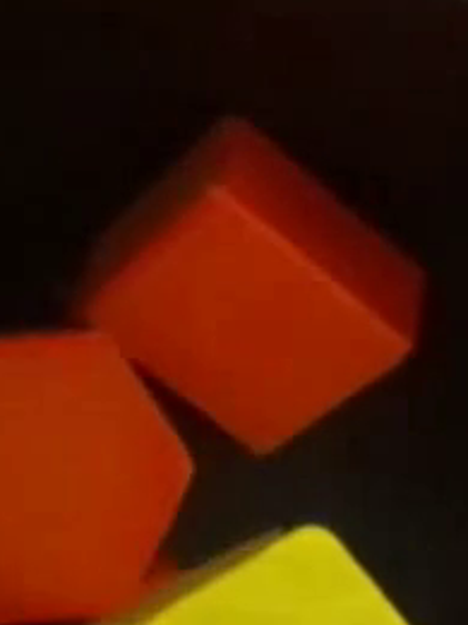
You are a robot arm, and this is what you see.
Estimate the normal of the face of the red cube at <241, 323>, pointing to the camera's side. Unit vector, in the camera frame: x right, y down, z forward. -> x=-0.14, y=0.58, z=-0.80
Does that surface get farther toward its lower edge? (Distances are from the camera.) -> Yep.
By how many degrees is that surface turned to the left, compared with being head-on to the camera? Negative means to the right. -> 10
